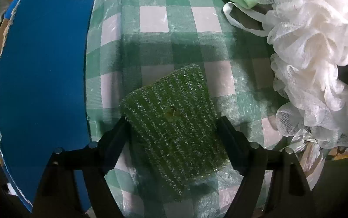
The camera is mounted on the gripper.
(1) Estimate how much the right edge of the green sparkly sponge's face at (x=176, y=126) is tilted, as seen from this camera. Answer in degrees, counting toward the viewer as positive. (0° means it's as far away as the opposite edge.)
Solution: -7
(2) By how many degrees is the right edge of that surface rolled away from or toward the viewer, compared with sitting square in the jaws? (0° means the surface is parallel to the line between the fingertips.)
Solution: 5 degrees away from the viewer.
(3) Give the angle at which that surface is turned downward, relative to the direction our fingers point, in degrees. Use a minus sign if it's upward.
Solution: -23
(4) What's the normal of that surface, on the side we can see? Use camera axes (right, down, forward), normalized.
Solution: x=0.10, y=0.07, z=-0.99
